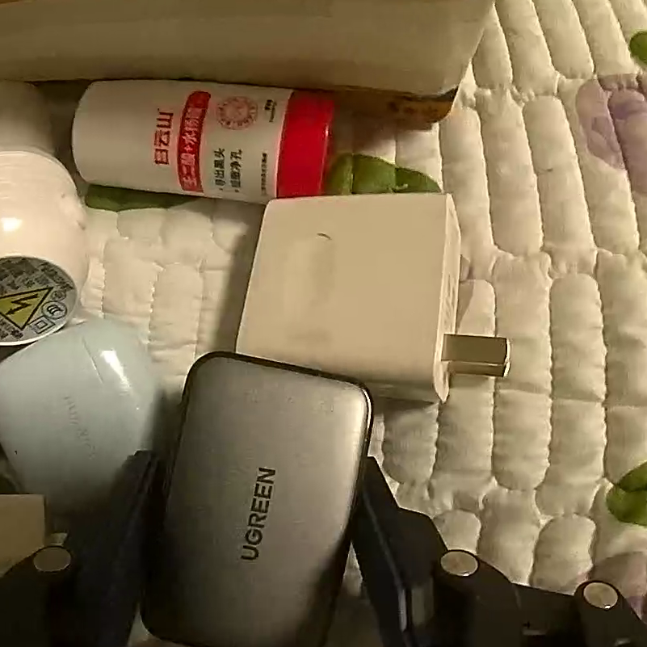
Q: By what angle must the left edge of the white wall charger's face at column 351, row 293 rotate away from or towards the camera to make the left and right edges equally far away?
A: turn it towards the camera by 17°
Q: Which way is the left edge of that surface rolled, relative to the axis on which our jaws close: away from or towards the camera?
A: away
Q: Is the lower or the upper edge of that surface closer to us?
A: lower
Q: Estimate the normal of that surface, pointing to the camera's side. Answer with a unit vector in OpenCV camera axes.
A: x=-0.32, y=-0.29, z=-0.90
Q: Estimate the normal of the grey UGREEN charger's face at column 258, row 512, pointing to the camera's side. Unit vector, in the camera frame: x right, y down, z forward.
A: x=0.07, y=-0.27, z=-0.96
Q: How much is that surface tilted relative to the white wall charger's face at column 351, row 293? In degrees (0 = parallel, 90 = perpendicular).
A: 23°
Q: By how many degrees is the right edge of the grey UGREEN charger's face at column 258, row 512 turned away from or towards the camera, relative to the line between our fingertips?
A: towards by 4°
